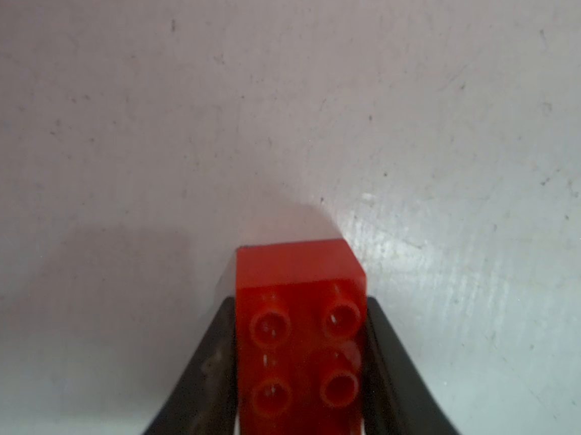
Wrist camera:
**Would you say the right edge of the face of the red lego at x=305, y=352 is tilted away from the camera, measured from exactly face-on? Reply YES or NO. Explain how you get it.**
Normal (right, down, forward): x=0.12, y=0.27, z=-0.95
Result: YES

